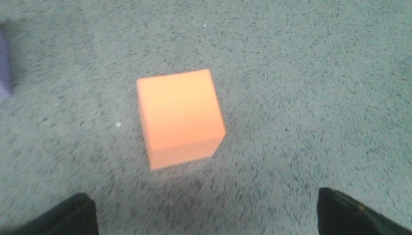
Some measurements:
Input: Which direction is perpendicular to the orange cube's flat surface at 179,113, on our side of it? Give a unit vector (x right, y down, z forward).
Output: x=0.19, y=-0.37, z=-0.91
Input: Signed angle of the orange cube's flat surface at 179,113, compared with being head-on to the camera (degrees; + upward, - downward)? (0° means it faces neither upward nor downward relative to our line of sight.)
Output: 23
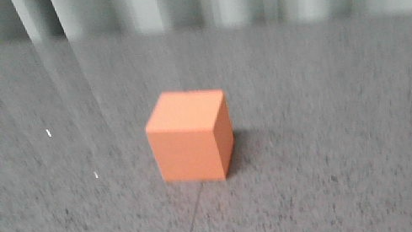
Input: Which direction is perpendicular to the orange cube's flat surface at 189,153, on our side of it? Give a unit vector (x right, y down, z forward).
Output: x=-0.15, y=0.60, z=-0.79
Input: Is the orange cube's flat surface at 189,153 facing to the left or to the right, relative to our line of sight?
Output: Left.
